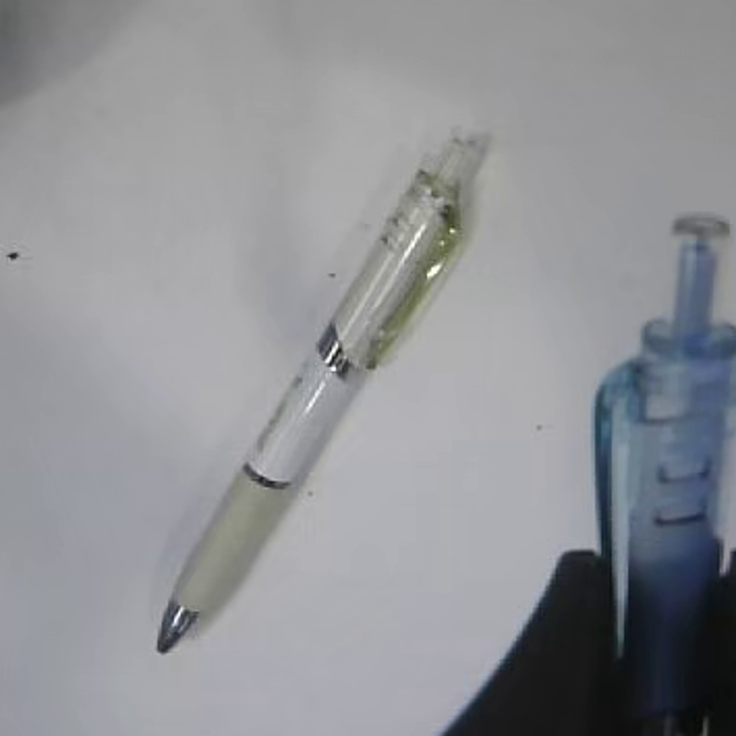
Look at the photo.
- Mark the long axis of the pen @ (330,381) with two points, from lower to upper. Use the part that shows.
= (162,652) and (479,137)
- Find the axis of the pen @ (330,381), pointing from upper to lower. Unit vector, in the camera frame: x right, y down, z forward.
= (-0.49, 0.83, 0.25)
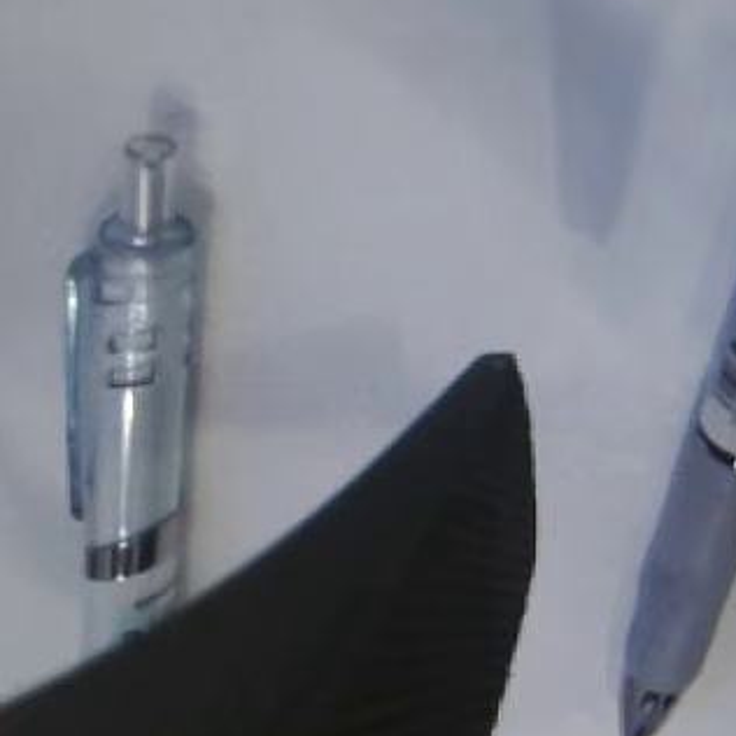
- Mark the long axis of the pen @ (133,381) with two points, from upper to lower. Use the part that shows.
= (141,135) and (127,647)
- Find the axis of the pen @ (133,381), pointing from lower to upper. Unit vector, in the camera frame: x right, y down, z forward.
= (0.06, -0.83, -0.55)
